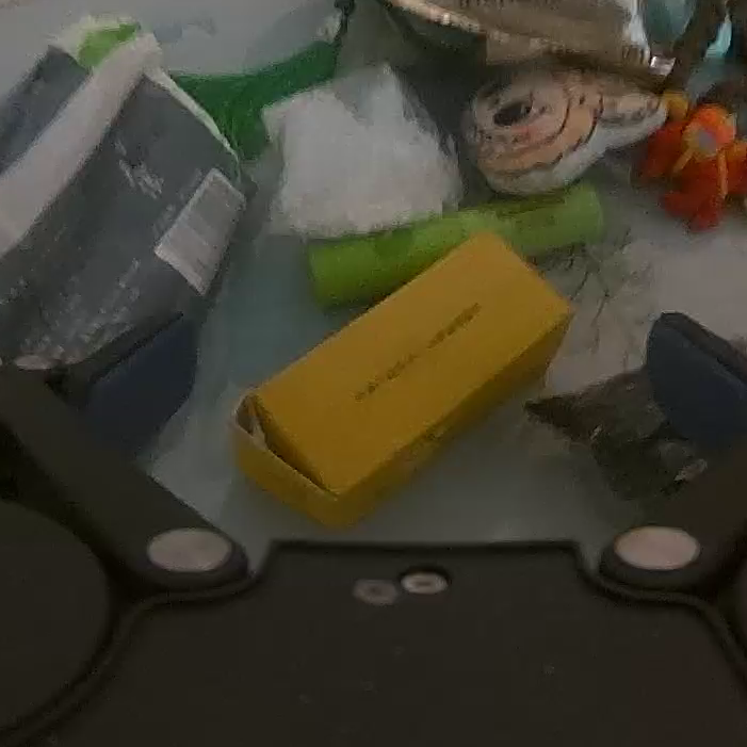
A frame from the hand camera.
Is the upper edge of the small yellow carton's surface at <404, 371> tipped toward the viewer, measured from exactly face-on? no
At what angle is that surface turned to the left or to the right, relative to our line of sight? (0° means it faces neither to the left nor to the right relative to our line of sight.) 5° right
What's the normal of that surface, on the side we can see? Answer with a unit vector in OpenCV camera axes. [0.04, -0.39, -0.92]
